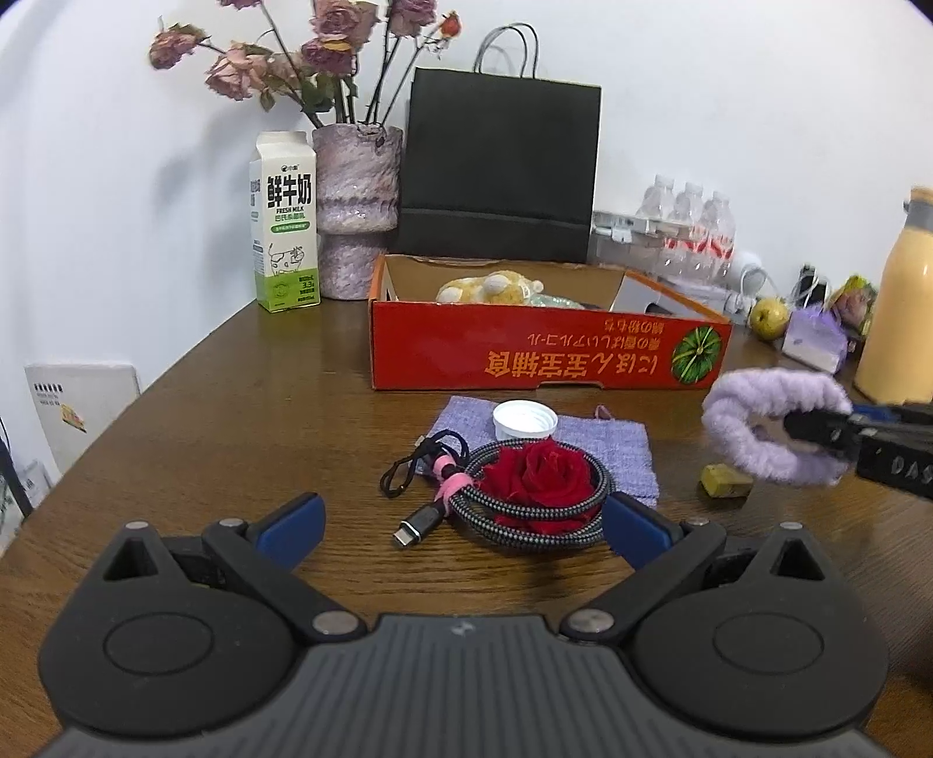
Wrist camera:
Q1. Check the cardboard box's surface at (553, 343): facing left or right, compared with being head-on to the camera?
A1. right

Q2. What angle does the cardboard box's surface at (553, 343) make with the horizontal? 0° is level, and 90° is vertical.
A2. 87°

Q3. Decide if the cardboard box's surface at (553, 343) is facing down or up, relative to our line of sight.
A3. down

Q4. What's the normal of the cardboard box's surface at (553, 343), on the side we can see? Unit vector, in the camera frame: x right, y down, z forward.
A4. (0.15, 0.47, -0.87)

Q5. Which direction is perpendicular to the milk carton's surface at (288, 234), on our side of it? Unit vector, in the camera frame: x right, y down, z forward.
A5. (0.63, 0.35, -0.69)

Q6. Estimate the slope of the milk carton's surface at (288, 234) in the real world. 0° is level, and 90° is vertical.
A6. 89°

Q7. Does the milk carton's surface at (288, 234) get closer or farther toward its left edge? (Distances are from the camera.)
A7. closer

